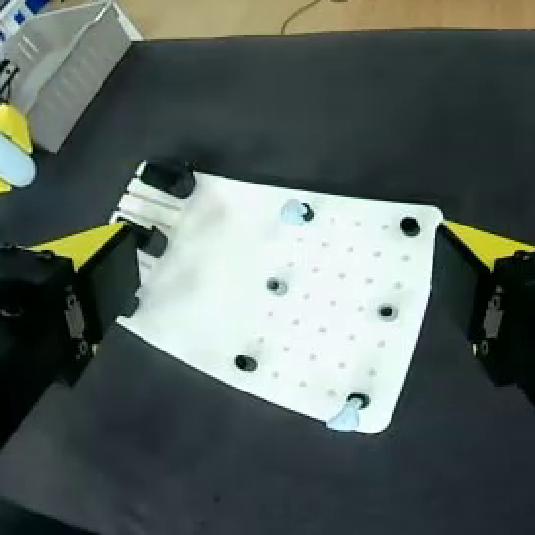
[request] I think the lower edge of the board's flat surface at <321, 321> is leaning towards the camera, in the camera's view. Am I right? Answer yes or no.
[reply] Yes.
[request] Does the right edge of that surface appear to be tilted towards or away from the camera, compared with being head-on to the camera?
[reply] Towards.
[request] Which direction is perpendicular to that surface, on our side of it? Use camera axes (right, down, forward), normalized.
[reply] (-0.42, -0.31, -0.85)
